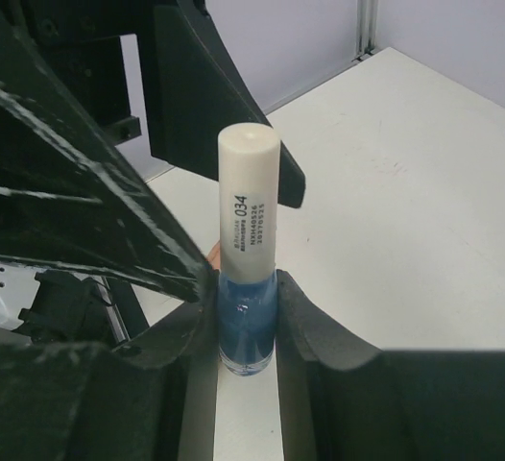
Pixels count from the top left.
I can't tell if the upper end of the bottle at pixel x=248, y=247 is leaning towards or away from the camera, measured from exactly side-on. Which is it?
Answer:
towards
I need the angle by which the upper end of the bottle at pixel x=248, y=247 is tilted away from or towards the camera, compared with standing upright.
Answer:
away by 18°
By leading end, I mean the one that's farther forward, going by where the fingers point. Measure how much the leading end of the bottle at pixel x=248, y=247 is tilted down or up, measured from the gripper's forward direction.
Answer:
up by 73°
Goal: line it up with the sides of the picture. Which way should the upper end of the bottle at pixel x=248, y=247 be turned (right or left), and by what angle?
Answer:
0°
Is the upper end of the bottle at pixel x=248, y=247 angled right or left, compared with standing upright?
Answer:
right
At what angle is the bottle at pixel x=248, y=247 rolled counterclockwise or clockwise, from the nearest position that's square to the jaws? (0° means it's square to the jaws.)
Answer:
clockwise by 1°
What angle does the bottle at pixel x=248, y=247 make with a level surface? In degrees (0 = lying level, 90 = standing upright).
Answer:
64°
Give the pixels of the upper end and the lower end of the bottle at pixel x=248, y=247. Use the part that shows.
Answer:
x=249, y=123 and x=247, y=375
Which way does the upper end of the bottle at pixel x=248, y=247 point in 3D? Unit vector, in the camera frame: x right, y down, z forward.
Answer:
(0.01, -0.84, -0.54)
